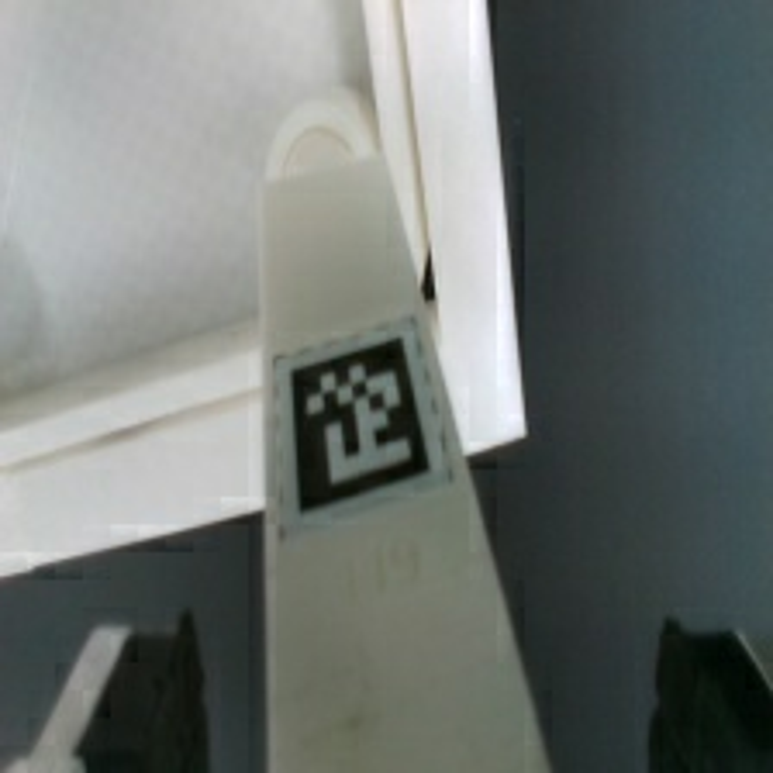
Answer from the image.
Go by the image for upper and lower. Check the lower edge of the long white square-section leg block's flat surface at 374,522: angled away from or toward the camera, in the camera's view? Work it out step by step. Normal (right, down, forward): (-0.10, -0.77, -0.63)
Result: toward
